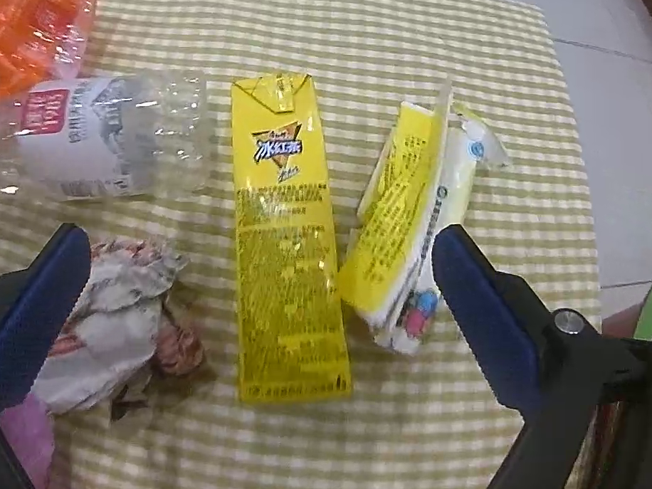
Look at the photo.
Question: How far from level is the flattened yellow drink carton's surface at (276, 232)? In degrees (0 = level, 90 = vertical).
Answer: 3 degrees

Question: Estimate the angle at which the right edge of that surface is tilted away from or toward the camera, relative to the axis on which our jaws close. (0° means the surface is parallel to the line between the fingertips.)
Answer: toward by 3 degrees

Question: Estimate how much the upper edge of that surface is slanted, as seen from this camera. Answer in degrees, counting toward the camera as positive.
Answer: -19

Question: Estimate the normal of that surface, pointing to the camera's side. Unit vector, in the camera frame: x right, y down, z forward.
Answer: x=0.08, y=-0.30, z=-0.95

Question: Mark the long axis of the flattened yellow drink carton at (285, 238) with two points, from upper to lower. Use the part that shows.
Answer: (272, 73) and (296, 402)

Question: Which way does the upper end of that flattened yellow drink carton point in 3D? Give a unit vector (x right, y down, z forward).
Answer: x=-0.11, y=-0.95, z=0.29

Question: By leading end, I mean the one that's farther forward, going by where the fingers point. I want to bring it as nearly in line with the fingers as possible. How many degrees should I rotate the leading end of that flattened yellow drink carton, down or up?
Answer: turn it down by 40 degrees

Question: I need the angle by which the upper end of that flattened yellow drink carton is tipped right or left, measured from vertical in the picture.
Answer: left by 4 degrees

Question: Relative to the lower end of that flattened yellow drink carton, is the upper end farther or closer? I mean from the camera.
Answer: farther

